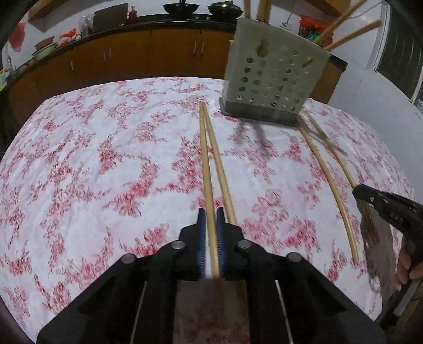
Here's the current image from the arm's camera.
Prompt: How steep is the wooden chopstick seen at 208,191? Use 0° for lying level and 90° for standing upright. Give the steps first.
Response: Ends: upper 200,102; lower 217,278
Axis, lower to upper (right, down, forward): (-0.09, -0.79, 0.60)
Up: (0.14, -0.60, -0.78)
Result: 0°.

